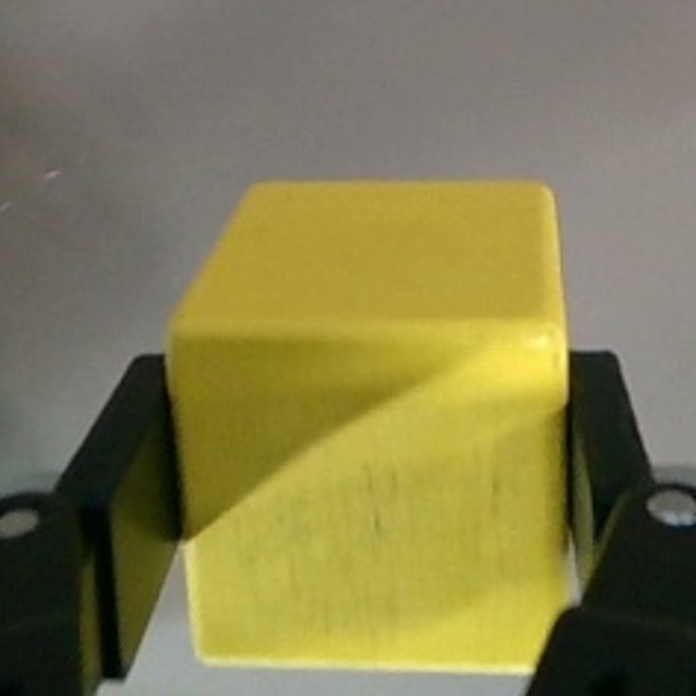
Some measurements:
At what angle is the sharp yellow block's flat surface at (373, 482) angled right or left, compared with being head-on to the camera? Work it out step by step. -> Normal (right, down, forward): [-0.13, 0.43, -0.89]
Result: 7° left
